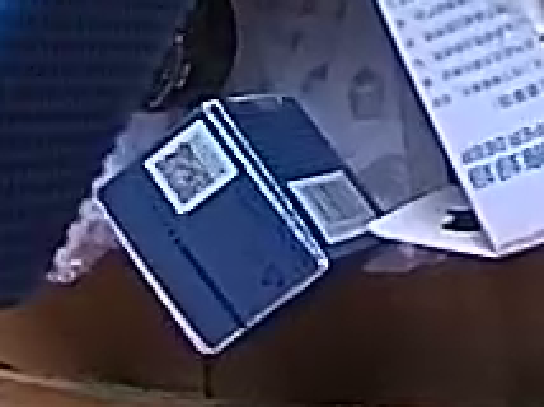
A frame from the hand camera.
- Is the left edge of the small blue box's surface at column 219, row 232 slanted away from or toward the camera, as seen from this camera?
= Away
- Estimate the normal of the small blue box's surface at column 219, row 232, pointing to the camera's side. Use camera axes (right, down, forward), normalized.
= (-0.37, 0.16, -0.91)
